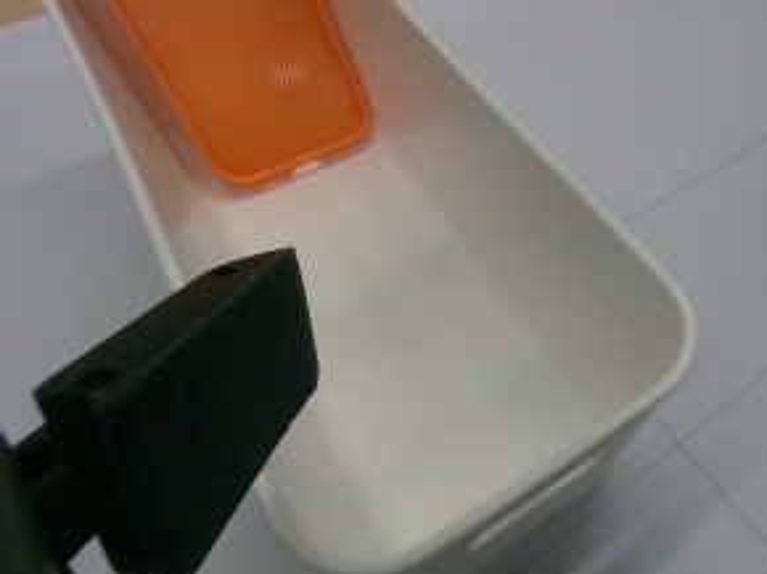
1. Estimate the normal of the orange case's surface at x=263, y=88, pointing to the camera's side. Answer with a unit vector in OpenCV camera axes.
[0.23, 0.29, -0.93]
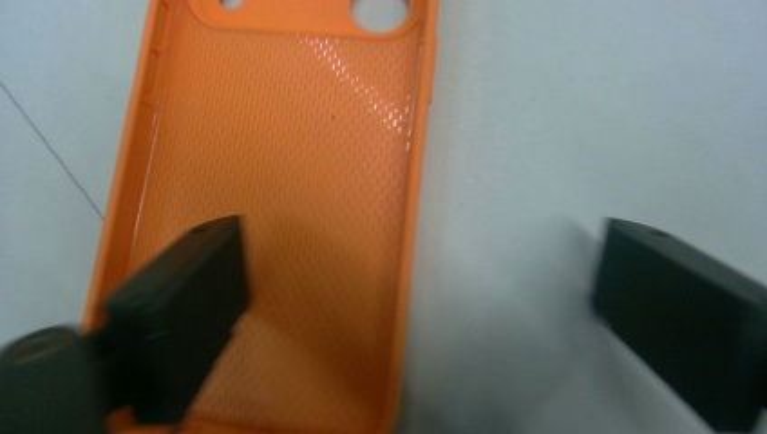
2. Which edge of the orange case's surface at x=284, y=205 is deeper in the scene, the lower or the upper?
upper
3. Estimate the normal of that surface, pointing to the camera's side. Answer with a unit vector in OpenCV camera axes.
[-0.03, -0.18, -0.98]
